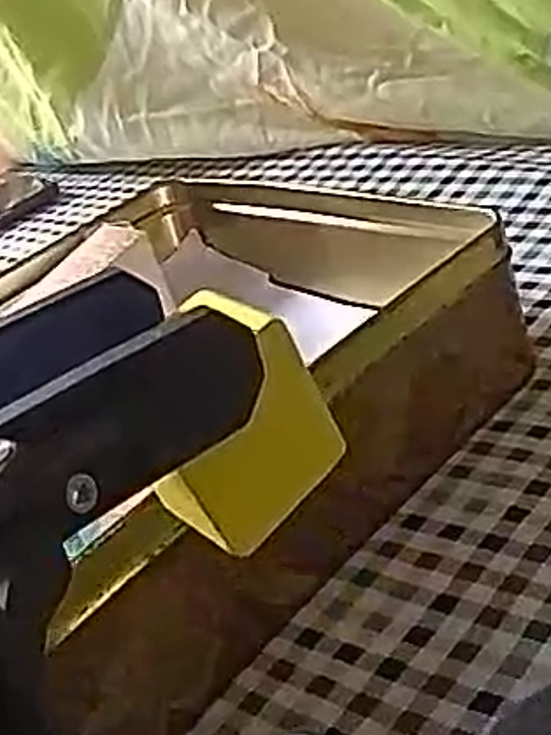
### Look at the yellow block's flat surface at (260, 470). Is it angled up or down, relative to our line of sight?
down

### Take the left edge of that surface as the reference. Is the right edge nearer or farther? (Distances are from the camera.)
farther

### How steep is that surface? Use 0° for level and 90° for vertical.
85°

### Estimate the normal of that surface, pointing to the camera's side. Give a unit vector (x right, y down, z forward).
x=0.55, y=0.30, z=-0.78

